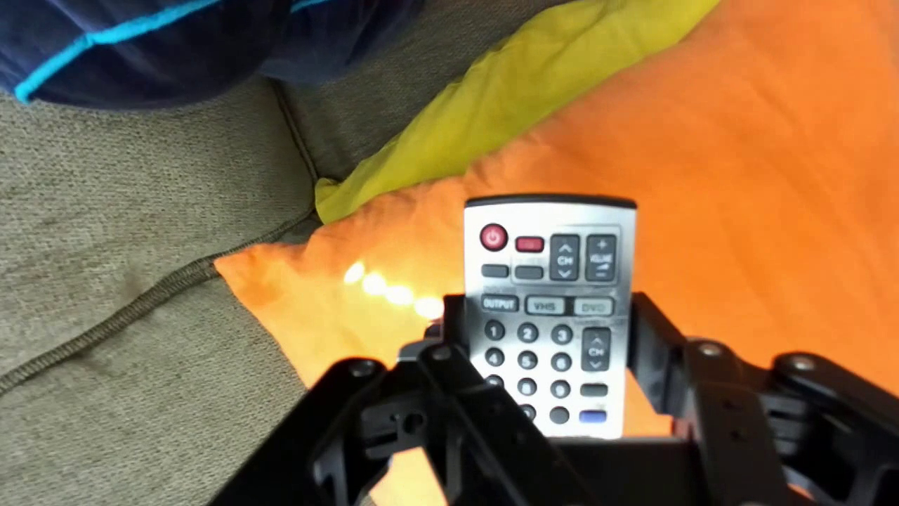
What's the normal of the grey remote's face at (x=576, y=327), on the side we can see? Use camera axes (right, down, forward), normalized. x=-0.17, y=0.18, z=-0.97
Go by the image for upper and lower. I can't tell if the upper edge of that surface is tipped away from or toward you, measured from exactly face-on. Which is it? Toward.
